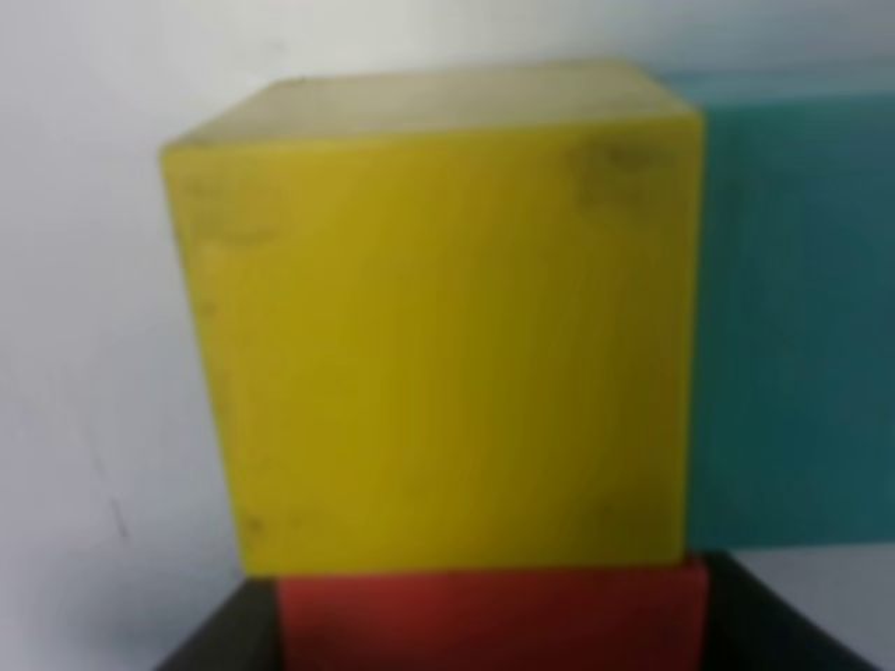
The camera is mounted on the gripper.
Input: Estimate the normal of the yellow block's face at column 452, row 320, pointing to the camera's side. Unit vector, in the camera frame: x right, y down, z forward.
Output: x=-0.04, y=0.40, z=-0.91
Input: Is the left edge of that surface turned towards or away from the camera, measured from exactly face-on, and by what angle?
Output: 2 degrees away from the camera
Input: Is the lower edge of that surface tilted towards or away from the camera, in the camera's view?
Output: Away from the camera
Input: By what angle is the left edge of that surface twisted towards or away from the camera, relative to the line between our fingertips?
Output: 4 degrees away from the camera
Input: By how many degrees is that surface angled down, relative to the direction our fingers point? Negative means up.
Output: 1
